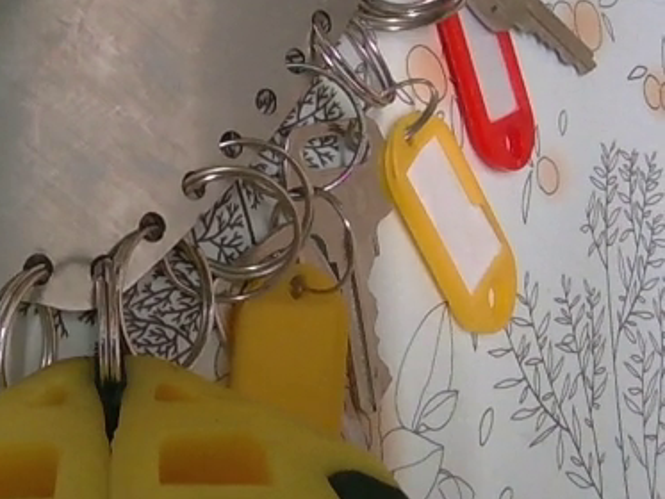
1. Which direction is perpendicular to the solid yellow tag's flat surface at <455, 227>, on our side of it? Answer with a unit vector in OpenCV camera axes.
(0.70, 0.03, -0.71)
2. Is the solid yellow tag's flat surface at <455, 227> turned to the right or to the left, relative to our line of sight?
right
